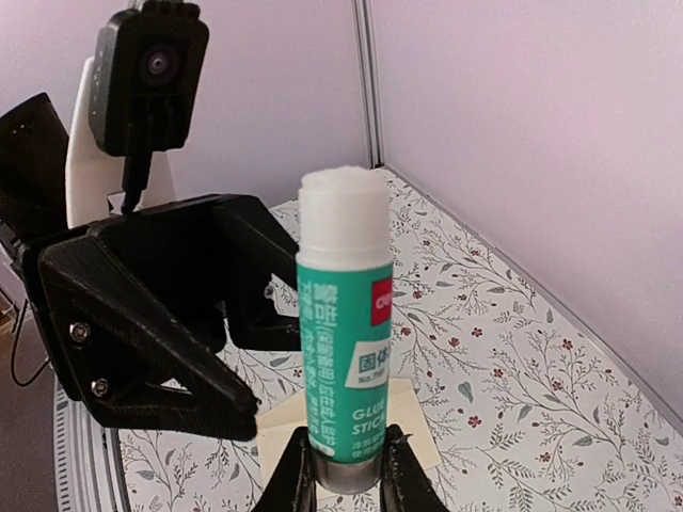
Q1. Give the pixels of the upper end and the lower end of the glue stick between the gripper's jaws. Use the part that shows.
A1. (348, 167) and (348, 493)

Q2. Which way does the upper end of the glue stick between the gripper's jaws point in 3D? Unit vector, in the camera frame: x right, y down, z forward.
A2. [-0.01, -0.97, -0.22]

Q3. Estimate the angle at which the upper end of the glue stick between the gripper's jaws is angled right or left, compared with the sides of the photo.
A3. 0°

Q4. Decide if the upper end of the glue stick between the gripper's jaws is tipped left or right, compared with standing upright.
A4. Right

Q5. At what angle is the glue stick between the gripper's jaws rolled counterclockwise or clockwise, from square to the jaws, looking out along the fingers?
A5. Clockwise by 1°

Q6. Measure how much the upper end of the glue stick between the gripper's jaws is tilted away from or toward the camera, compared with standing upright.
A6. Away by 29°

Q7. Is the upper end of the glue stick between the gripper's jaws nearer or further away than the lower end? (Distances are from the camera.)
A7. Nearer

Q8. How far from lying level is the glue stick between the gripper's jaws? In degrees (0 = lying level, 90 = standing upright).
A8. 59°

